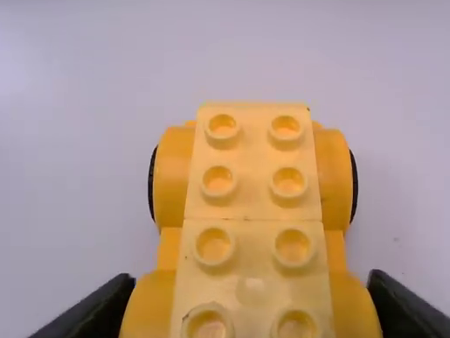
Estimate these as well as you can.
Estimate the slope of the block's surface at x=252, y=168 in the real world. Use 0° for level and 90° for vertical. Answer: 3 degrees
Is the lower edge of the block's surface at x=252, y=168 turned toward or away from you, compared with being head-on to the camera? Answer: toward me
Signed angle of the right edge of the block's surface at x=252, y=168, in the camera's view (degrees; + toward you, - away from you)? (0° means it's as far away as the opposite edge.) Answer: 0
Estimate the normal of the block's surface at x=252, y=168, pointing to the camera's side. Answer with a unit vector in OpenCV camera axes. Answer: [-0.07, -0.52, -0.85]
